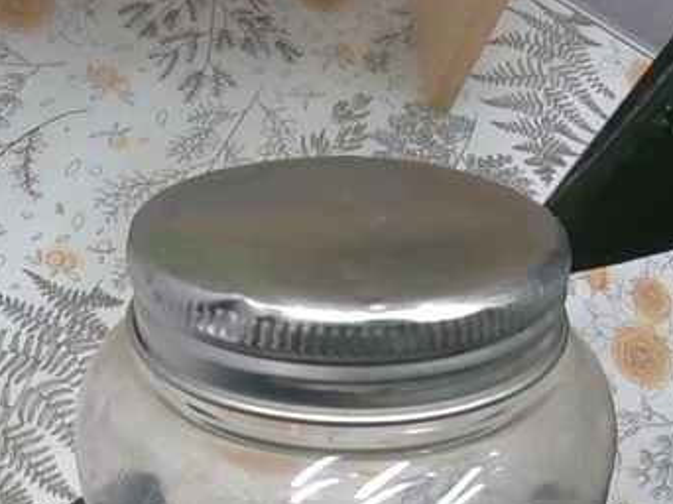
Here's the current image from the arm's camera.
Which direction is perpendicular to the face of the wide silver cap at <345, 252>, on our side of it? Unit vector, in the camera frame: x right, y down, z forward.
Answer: (0.02, -0.91, -0.41)
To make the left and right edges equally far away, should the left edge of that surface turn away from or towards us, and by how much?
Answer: Turn it 4° away from us.
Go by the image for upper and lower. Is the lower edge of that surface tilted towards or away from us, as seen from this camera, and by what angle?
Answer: 66° towards.
